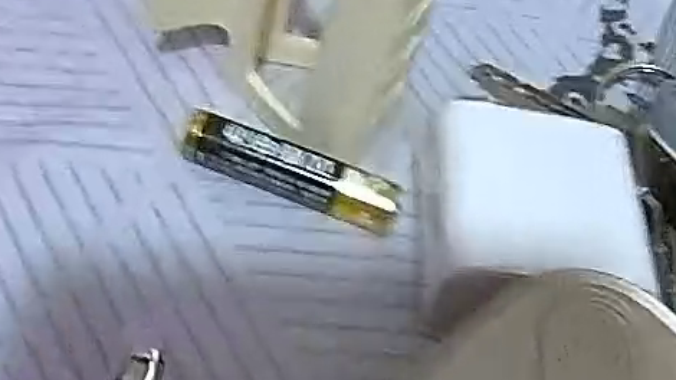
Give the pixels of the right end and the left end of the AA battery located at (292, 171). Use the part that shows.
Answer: (400, 214) and (185, 130)
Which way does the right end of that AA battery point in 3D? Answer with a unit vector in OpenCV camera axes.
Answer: [0.93, 0.36, 0.00]
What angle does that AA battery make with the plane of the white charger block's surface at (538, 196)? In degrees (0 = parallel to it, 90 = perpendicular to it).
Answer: 3°.
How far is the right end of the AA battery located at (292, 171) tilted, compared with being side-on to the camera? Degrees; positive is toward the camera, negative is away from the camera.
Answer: 3
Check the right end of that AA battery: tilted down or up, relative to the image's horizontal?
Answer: Down.
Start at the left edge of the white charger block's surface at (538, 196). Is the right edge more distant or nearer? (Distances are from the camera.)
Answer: More distant.
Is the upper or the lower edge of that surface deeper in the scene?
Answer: The upper edge.
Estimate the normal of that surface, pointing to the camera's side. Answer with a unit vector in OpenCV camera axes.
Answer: [0.17, -0.58, -0.79]
